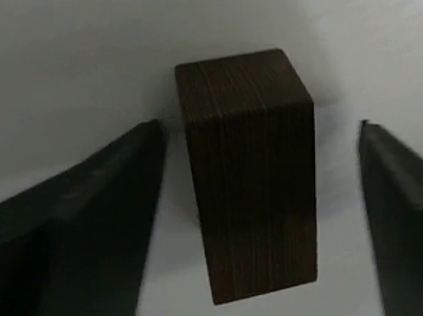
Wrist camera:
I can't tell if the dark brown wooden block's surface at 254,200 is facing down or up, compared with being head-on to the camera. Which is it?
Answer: down
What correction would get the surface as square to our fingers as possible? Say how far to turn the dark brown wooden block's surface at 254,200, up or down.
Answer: turn it 22° down
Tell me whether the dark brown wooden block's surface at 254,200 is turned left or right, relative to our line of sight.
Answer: right
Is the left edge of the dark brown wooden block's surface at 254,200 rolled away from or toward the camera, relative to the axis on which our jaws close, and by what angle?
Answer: 14° toward the camera
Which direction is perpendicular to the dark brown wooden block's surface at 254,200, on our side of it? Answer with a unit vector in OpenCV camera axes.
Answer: x=0.14, y=0.59, z=-0.79
